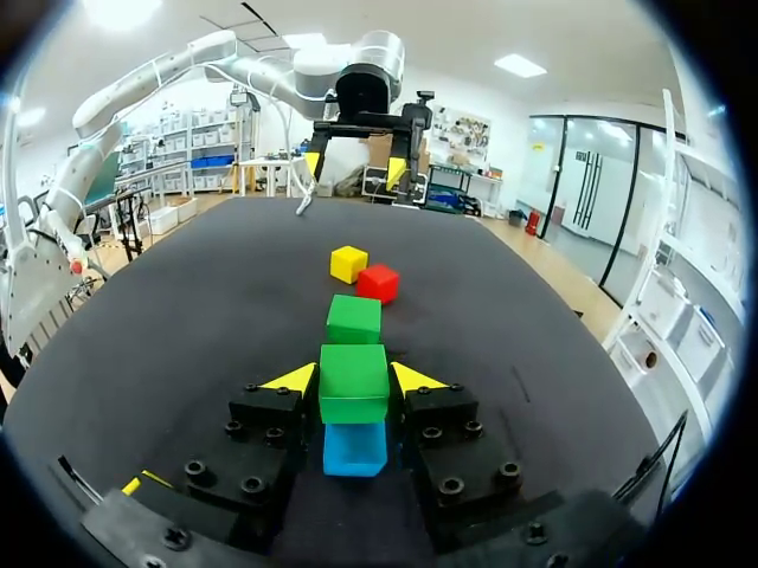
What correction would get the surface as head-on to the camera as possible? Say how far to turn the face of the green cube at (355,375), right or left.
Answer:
Turn it 2° left.
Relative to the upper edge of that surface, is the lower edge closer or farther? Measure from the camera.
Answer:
Closer.
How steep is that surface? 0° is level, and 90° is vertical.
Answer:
5°.
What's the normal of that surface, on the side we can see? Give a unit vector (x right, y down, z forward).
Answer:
x=0.07, y=-0.88, z=-0.47
